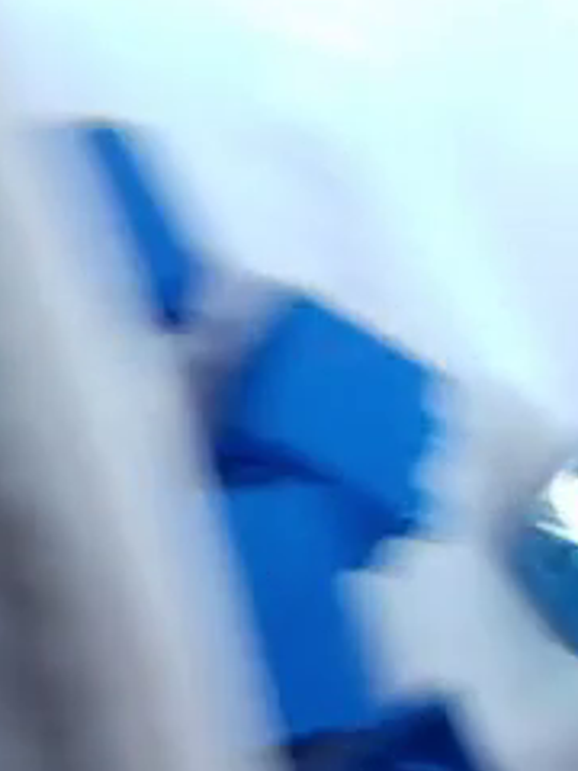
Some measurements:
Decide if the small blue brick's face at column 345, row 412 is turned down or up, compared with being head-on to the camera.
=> Up
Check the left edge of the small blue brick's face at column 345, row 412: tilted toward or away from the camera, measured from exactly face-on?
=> Toward the camera
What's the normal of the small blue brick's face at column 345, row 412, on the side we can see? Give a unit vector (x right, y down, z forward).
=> (0.48, -0.46, -0.75)
